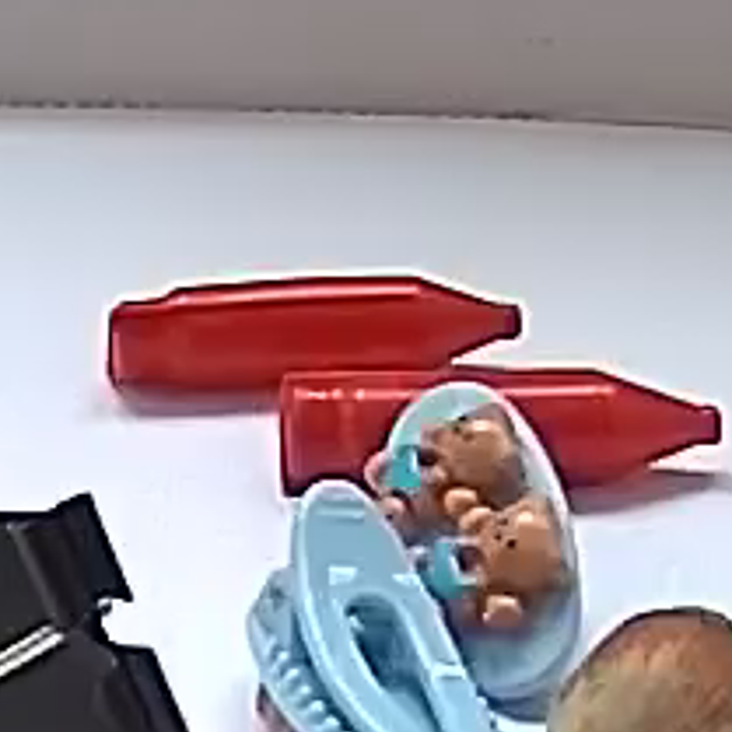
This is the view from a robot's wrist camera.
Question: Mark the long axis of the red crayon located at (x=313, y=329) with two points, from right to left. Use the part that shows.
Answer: (x=520, y=318) and (x=105, y=343)

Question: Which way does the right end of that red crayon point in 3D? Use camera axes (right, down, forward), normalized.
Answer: x=0.98, y=-0.06, z=0.19

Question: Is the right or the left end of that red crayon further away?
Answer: right

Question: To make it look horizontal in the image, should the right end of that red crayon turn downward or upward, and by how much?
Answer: turn it 4 degrees down

